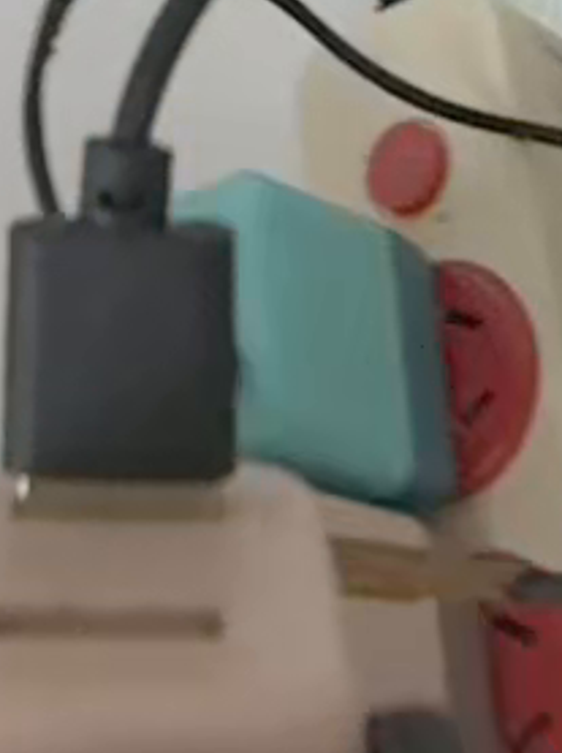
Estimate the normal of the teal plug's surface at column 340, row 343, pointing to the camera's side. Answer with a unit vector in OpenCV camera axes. (0.76, -0.30, -0.57)
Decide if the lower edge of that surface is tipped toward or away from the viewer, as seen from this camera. toward the viewer
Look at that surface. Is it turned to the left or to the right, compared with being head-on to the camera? to the right
